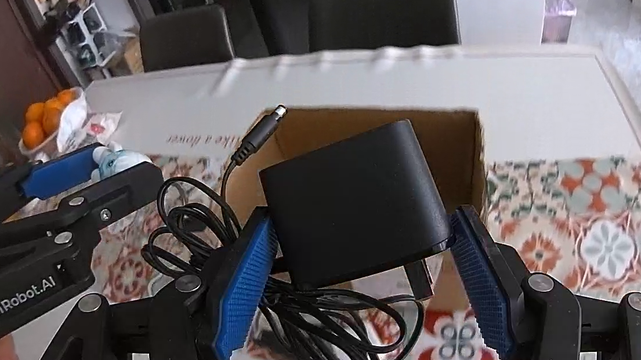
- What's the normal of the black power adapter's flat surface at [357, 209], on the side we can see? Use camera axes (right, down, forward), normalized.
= [-0.20, -0.12, -0.97]
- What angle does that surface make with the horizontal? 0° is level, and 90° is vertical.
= 31°
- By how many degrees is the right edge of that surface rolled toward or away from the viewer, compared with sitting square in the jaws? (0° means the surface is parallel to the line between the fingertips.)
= Toward the viewer by 5°
